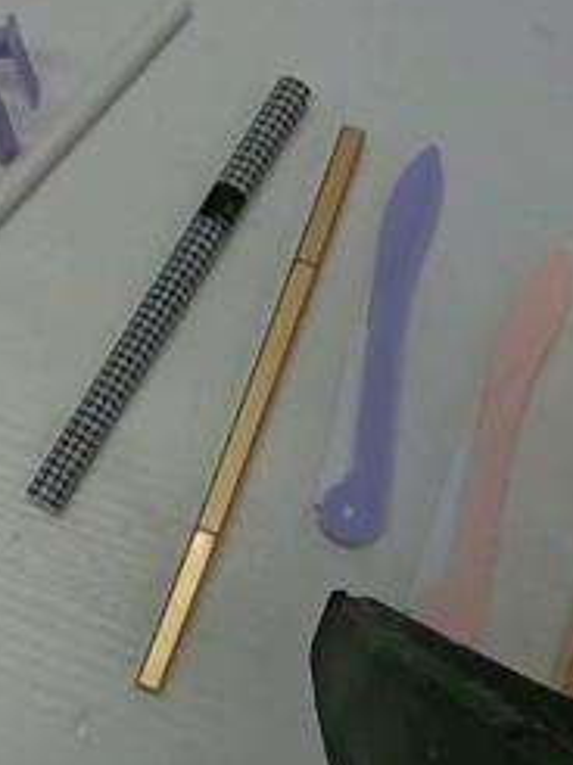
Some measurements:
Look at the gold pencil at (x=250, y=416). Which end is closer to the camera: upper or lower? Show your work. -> Ends: lower (x=148, y=692); upper (x=356, y=128)
Axis, upper to lower (right, down, forward): [-0.31, 0.90, -0.31]
Result: lower
